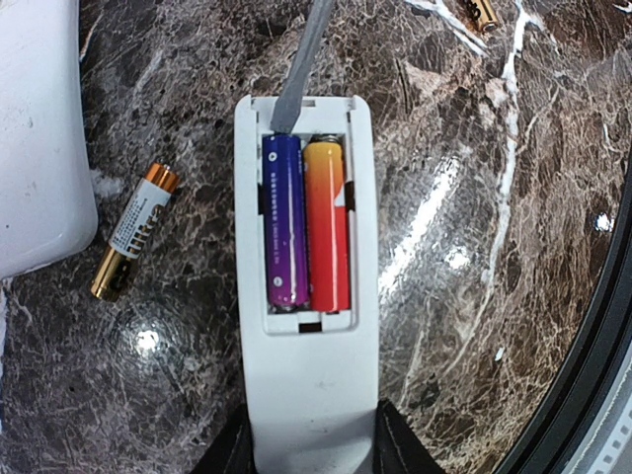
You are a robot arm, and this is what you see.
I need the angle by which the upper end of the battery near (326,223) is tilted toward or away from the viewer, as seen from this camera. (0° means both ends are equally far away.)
Away from the viewer by 2 degrees

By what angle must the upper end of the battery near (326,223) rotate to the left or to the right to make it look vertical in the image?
Turn it to the right by 3 degrees

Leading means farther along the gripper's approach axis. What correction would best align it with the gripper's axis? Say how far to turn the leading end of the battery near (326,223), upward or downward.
Turn it downward by 66 degrees

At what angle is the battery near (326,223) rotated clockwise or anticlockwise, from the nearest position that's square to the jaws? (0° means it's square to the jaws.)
Anticlockwise by 2 degrees

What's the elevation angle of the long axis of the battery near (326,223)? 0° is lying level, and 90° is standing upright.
1 degree

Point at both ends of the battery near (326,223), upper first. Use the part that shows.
(322,136) and (330,311)

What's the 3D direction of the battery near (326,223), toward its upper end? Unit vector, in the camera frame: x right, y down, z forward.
x=-0.05, y=-1.00, z=0.00

